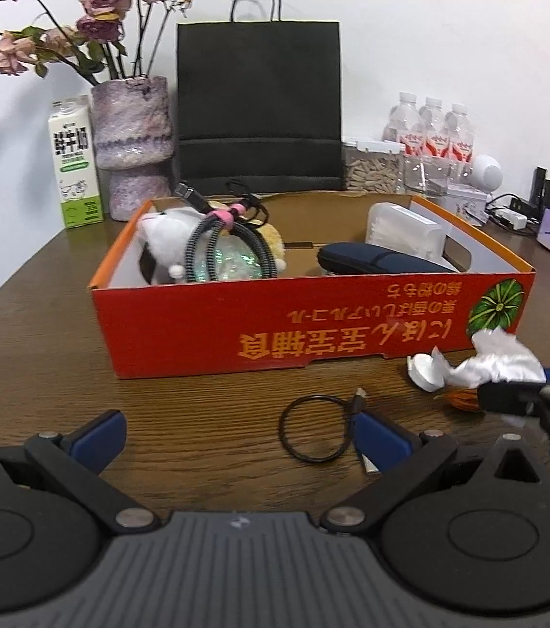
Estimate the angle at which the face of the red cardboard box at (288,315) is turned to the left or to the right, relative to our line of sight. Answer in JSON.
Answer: {"direction": "right", "degrees": 12}
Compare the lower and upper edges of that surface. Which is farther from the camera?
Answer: The lower edge.
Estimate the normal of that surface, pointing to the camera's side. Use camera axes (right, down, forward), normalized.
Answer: (0.15, 0.56, -0.82)
